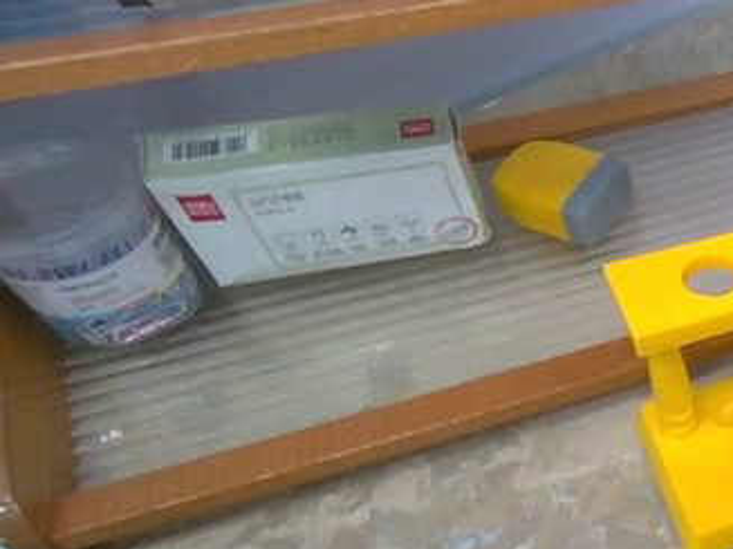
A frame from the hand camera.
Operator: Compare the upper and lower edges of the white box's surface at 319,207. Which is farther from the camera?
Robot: the lower edge
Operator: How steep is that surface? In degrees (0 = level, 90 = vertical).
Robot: 87 deg
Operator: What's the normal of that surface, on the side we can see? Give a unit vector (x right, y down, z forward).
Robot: x=0.02, y=0.64, z=-0.76
